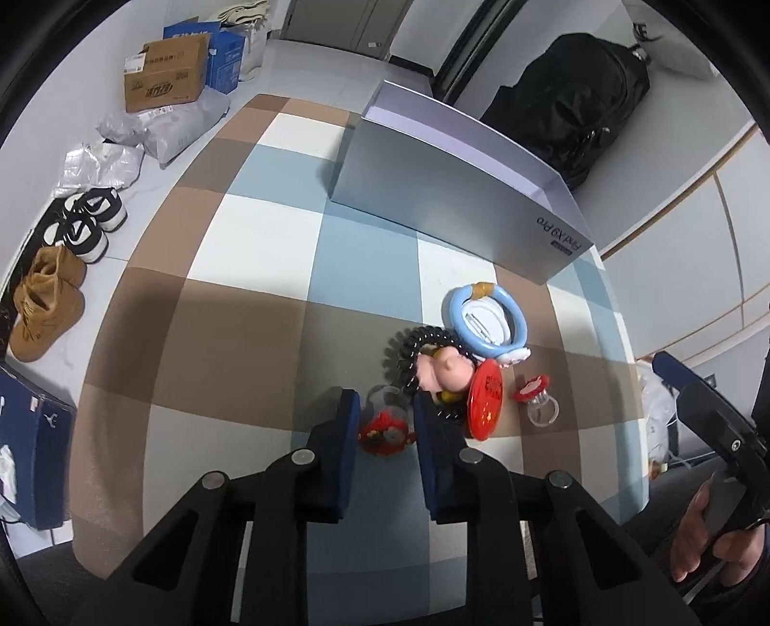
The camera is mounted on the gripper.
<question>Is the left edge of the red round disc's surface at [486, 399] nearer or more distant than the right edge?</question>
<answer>nearer</answer>
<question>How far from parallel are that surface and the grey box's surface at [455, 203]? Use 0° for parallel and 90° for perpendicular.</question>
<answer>78 deg</answer>
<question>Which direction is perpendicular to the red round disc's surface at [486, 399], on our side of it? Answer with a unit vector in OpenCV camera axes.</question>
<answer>x=0.70, y=-0.10, z=-0.71</answer>
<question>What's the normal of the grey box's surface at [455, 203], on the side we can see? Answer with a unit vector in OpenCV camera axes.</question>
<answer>x=-0.11, y=0.85, z=-0.52</answer>
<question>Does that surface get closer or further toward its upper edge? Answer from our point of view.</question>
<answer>closer</answer>
